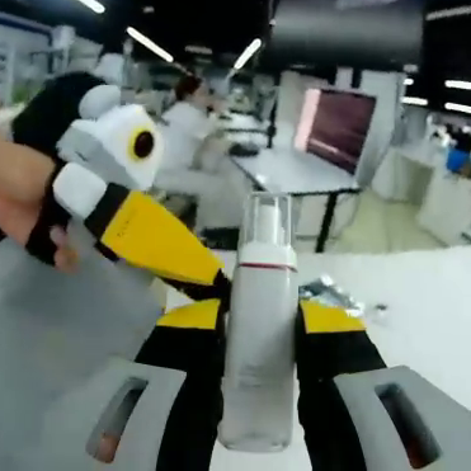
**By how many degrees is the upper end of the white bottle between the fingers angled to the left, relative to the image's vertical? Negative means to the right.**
-4

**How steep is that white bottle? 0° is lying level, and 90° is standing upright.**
37 degrees

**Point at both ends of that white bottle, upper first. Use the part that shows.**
[270, 194] and [254, 452]

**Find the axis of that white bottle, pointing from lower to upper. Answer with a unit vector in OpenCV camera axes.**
(0.11, -0.91, 0.39)

